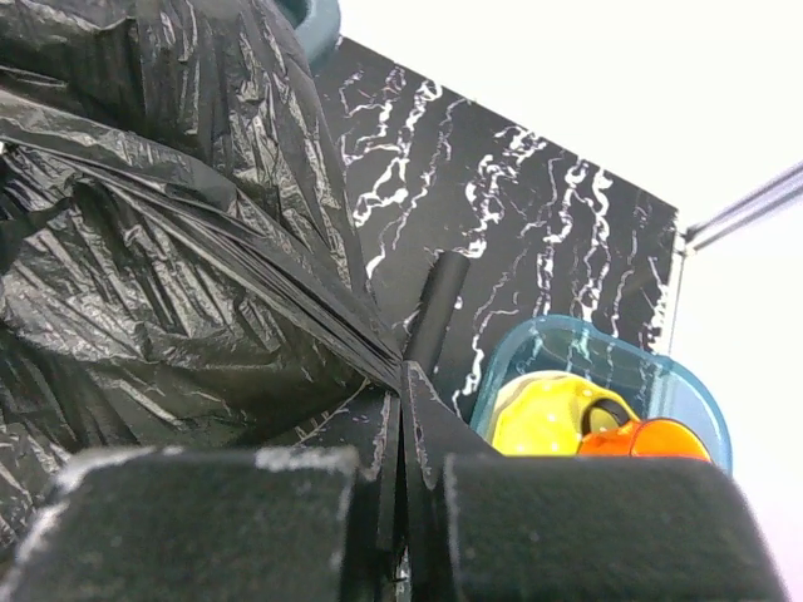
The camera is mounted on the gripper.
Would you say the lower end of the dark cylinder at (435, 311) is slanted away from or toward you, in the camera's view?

toward me

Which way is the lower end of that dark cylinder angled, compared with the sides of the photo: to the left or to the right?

to the left

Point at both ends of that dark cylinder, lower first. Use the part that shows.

(416, 371) and (455, 252)

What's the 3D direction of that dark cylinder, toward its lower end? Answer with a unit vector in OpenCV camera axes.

x=-0.31, y=0.85, z=-0.43

